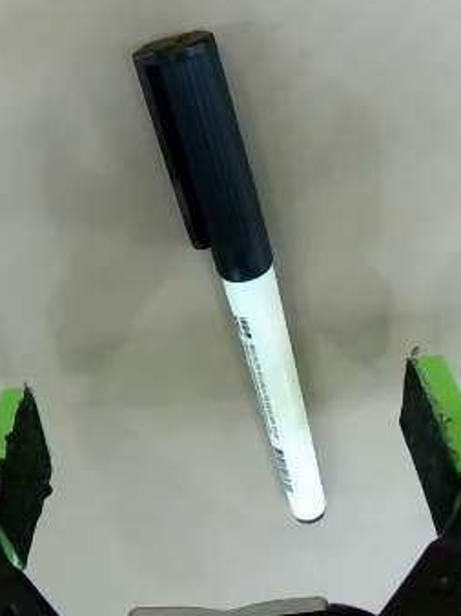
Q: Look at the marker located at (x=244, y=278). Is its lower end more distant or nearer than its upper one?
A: more distant
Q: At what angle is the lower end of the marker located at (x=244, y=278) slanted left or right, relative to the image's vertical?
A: 17° right
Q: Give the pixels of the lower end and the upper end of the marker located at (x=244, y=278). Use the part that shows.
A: (x=316, y=520) and (x=170, y=36)
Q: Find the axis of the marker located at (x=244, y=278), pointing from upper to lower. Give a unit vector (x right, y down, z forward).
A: [0.25, 0.77, 0.59]
